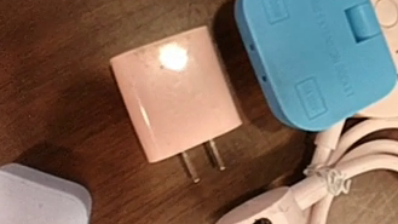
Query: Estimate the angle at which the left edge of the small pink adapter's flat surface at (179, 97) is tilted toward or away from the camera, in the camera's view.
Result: toward by 5°
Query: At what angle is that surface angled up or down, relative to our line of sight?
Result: 0°
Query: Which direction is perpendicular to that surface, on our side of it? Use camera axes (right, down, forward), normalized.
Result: [0.14, 0.04, -0.99]
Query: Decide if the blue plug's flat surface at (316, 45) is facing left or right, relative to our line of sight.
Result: right
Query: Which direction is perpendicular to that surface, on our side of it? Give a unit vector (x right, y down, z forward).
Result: [0.13, 0.02, -0.99]
